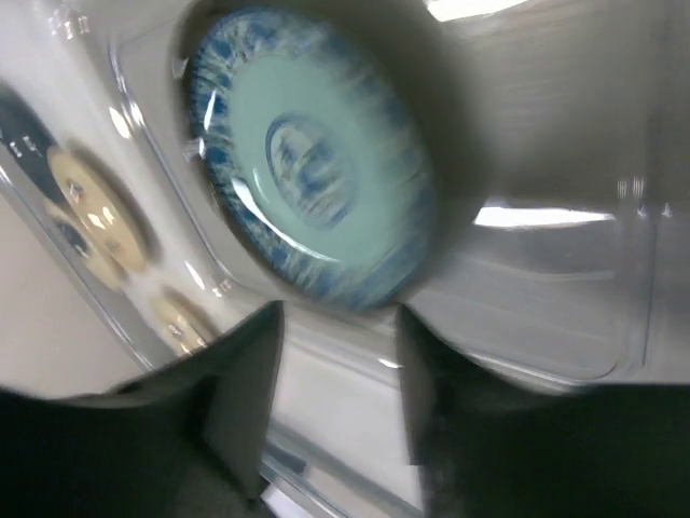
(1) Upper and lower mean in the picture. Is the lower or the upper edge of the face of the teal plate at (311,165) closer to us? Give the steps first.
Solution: Normal (right, down, forward): x=-0.59, y=0.48, z=-0.65
Result: Upper.
